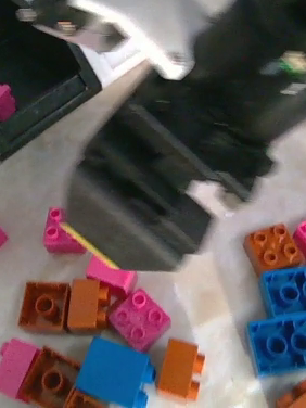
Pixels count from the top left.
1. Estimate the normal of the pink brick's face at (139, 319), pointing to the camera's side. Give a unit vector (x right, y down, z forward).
[-0.05, -0.46, -0.89]
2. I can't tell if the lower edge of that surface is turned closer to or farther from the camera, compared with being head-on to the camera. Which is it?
closer to the camera
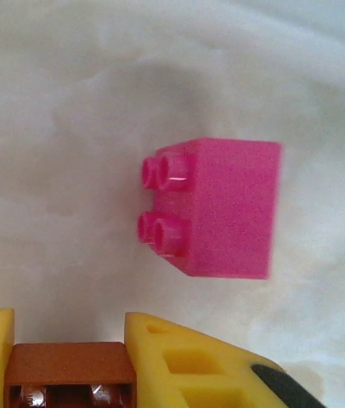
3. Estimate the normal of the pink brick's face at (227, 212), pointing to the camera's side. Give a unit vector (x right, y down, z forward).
[0.31, 0.08, -0.95]
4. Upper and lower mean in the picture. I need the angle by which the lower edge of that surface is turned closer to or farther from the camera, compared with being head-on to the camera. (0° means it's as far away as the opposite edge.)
farther from the camera by 7°
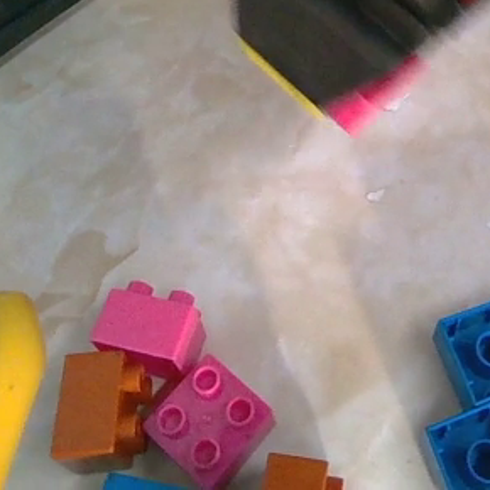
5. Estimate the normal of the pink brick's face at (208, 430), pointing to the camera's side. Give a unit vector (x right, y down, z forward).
[-0.11, -0.44, -0.89]
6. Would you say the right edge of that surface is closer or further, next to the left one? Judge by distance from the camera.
closer
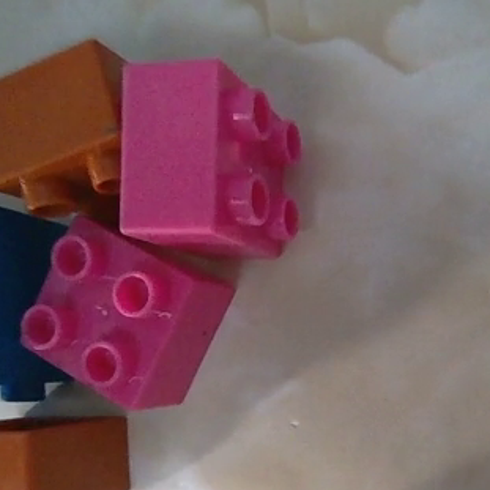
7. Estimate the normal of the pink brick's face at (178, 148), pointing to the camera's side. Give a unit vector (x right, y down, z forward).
[-0.41, -0.16, -0.90]
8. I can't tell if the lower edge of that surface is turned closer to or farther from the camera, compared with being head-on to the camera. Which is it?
closer to the camera
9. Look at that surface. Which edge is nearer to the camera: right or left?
the right edge
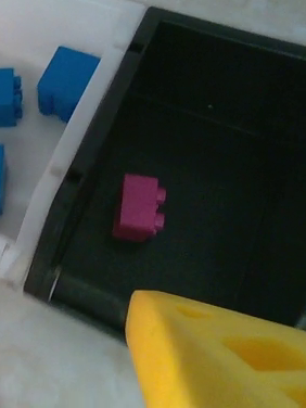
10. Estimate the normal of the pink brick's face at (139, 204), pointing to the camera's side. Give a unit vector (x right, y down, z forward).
[0.20, -0.32, -0.93]
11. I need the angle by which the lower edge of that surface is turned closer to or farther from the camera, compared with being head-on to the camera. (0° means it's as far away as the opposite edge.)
closer to the camera by 19°
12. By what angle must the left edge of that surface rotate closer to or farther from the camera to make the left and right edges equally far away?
turn it farther from the camera by 11°
